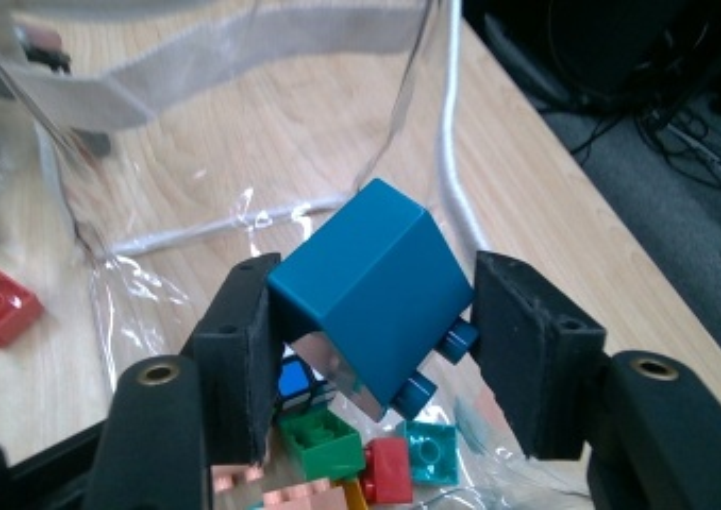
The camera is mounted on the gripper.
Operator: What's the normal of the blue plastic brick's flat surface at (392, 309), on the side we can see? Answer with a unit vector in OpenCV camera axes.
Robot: [0.53, 0.12, -0.84]
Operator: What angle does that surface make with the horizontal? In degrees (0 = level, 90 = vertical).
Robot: 40°.
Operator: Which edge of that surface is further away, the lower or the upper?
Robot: Lower.
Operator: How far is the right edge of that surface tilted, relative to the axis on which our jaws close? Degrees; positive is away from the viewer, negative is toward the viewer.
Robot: 29
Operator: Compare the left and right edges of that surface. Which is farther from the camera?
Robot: Right.
